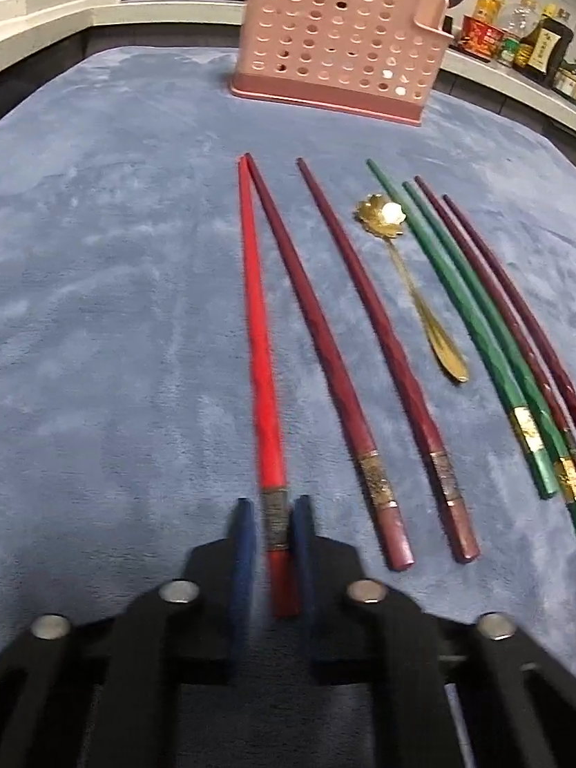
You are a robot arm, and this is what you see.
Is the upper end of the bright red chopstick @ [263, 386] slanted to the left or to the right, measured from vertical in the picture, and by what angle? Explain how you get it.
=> Ends: upper [243, 155]; lower [284, 618]
Result: to the left by 5 degrees
